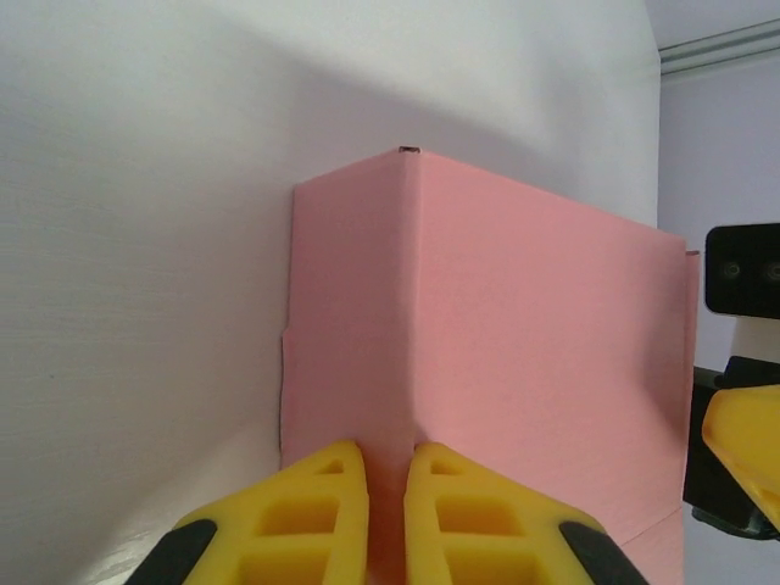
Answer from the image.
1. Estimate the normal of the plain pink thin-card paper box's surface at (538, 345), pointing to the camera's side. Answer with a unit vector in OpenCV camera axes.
(0.68, 0.00, -0.73)
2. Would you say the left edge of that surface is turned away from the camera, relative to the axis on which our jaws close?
No
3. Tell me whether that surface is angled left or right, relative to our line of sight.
Right
